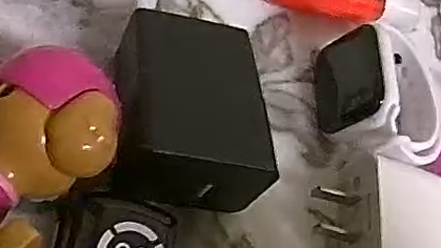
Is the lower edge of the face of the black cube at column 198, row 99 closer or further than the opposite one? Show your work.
Normal (right, down, forward): x=0.41, y=-0.51, z=-0.75
Result: closer
